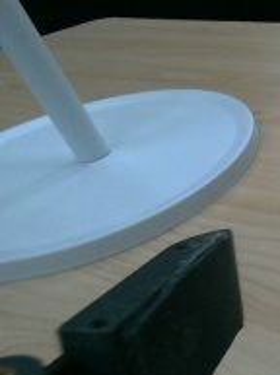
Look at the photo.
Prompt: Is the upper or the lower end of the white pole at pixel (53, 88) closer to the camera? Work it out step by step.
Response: Ends: upper (2, 0); lower (93, 160)
Axis, lower to upper (right, down, forward): x=-0.32, y=-0.83, z=-0.45
Result: upper

